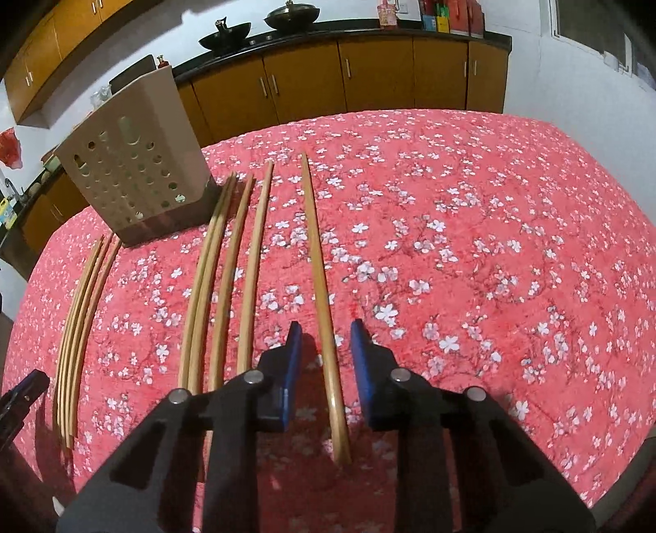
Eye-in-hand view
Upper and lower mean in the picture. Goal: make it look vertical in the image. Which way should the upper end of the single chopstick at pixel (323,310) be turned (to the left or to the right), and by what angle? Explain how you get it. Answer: Ends: upper (303,153); lower (344,466)
Result: turn it right by 7 deg
